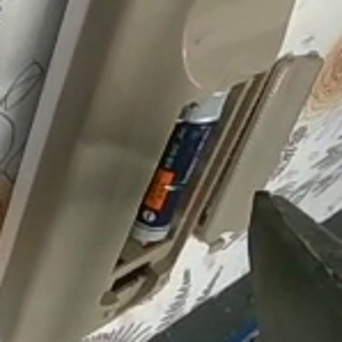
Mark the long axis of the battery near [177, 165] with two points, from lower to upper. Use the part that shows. [141, 243] and [212, 87]
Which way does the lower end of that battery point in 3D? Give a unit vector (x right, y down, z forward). (-0.34, 0.75, 0.57)
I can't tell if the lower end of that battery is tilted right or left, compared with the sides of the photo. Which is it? left
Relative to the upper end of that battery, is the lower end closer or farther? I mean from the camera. farther
